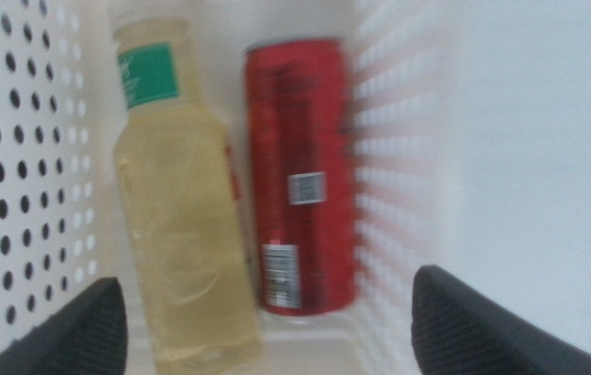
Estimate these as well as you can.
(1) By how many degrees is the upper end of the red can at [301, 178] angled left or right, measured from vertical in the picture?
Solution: Left by 3 deg.
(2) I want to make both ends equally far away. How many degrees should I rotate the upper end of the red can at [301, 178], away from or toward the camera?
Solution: Turn it away from the camera by 6 deg.
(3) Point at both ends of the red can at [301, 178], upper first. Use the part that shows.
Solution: [295, 40] and [307, 316]
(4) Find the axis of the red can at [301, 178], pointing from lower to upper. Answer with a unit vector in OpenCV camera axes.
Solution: x=-0.05, y=-0.99, z=-0.12
